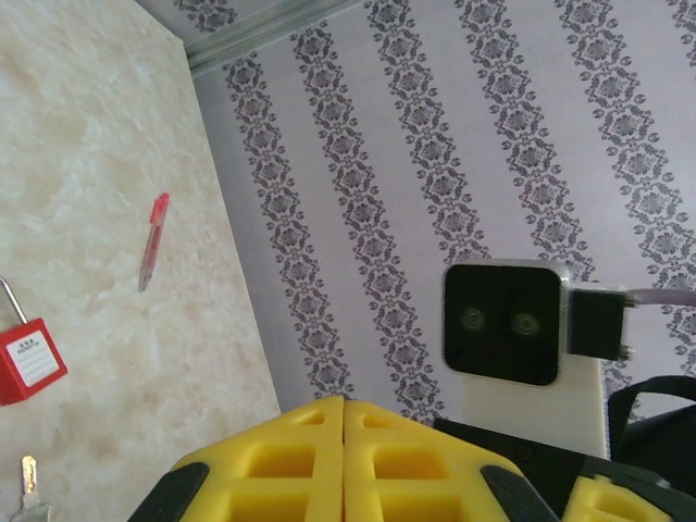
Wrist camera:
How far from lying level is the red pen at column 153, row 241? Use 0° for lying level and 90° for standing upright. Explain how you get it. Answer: Ends: upper column 163, row 192; lower column 143, row 291
Axis, lower to upper (right, down, forward): [-0.12, -0.79, 0.61]
Up: [0.94, -0.29, -0.19]
Result: 0°
